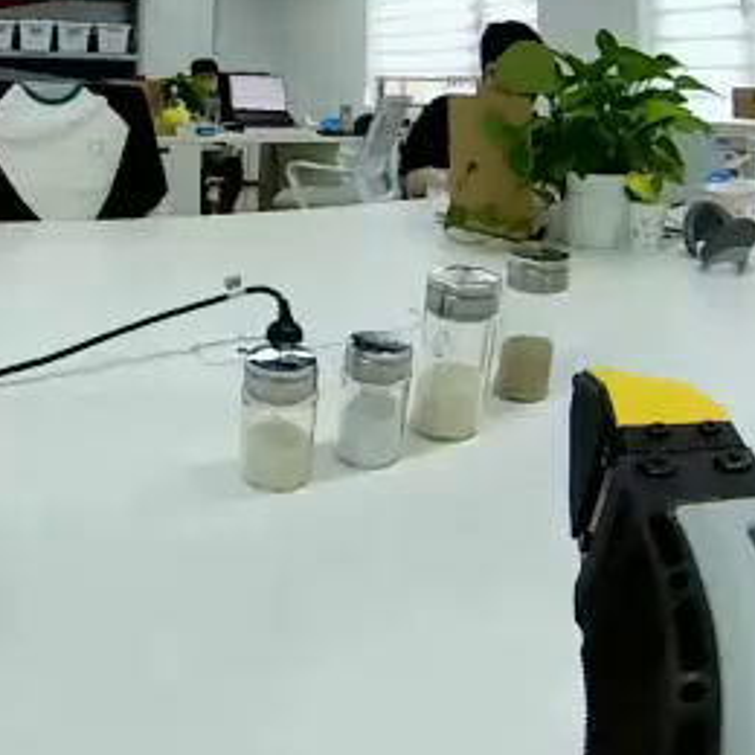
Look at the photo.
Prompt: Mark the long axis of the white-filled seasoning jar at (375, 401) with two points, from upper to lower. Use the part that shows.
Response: (381, 335) and (367, 467)

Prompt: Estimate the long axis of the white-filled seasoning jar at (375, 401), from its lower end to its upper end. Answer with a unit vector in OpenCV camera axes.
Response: x=0.07, y=-0.90, z=-0.43

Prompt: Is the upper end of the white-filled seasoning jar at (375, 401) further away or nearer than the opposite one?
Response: Nearer.

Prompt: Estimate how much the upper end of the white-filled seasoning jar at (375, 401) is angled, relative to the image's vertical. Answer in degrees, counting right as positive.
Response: 6

